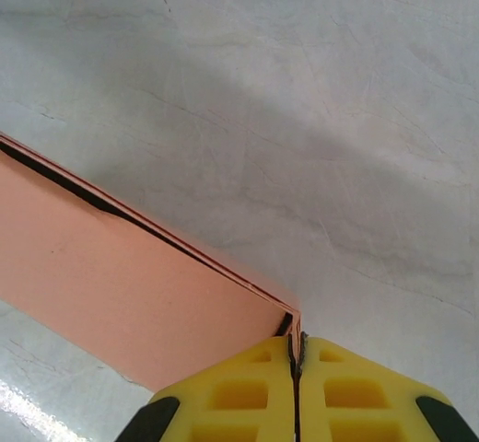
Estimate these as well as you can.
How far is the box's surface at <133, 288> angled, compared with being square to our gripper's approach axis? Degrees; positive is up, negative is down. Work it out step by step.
Normal (right, down, forward): (-0.18, -0.07, -0.98)
Fingers: (0.13, -0.44, 0.89)
Result: 30
